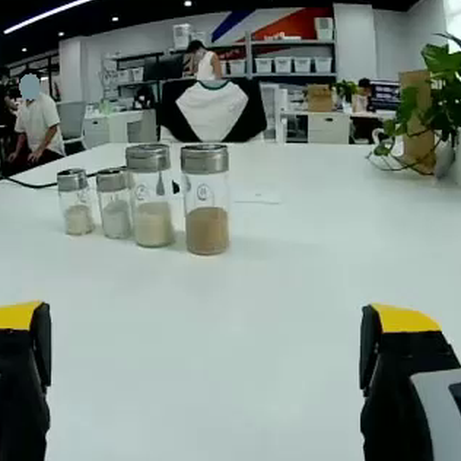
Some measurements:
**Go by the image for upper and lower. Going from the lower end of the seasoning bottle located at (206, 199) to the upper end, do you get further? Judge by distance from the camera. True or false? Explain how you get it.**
Ends: upper (203, 144); lower (209, 254)
Axis, lower to upper (right, down, forward): (-0.03, -0.91, -0.42)
Result: false

